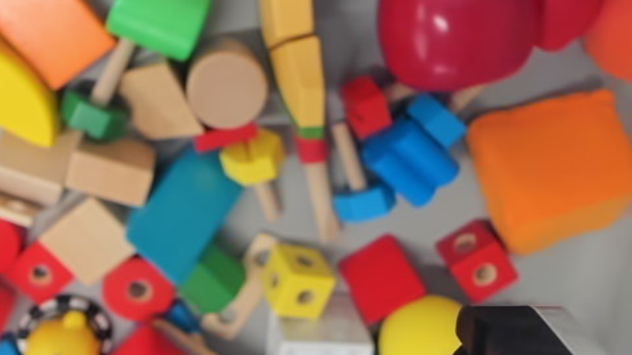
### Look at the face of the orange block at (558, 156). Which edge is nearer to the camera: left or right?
left

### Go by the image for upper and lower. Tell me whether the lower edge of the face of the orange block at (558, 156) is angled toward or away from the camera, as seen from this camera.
toward

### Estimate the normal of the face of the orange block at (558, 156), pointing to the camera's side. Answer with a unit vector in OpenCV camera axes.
x=0.09, y=-0.24, z=-0.97

